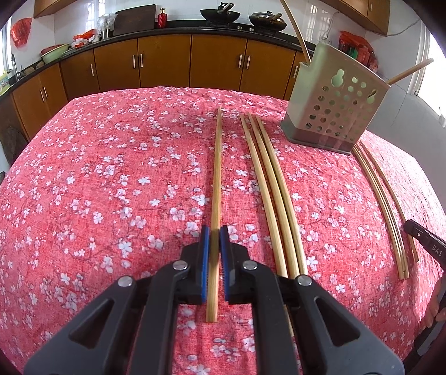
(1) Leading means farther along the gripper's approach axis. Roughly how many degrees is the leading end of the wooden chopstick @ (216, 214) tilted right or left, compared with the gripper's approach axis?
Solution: 3° right
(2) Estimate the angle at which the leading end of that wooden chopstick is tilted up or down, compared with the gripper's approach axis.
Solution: 36° up
